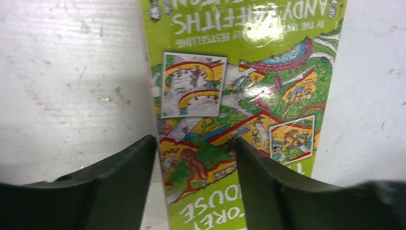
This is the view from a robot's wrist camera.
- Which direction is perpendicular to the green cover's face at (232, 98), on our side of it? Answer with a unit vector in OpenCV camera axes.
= [0.27, 0.37, -0.89]
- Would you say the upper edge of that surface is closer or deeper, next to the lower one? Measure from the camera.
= Closer.
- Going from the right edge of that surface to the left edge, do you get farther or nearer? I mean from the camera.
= Nearer.
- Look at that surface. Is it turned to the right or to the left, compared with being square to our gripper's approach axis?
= Right.
